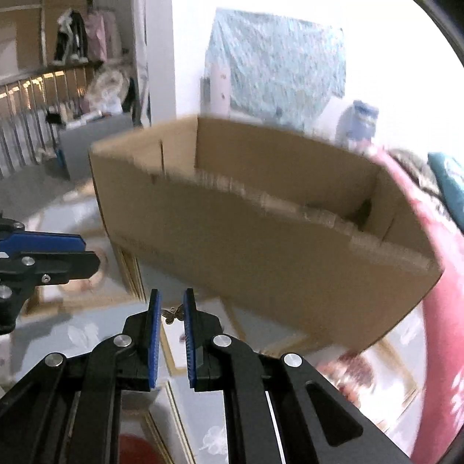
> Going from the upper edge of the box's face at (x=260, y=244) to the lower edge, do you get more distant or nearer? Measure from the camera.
more distant
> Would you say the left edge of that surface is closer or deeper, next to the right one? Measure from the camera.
deeper
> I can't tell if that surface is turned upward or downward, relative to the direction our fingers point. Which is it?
down
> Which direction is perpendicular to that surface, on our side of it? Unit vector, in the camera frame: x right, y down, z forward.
[-0.36, 0.56, -0.75]
